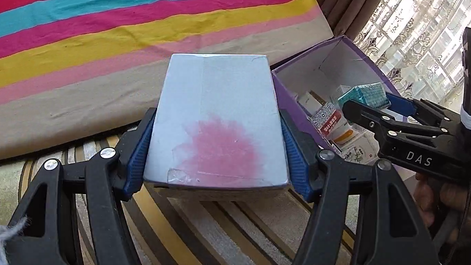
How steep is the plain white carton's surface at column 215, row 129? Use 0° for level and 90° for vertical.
16°
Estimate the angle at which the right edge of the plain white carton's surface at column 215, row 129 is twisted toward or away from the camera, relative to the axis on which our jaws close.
0°
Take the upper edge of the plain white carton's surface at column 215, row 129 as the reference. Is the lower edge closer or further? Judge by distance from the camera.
closer
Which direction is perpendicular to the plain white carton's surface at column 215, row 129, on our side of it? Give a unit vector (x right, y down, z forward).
(0.08, -0.46, -0.89)
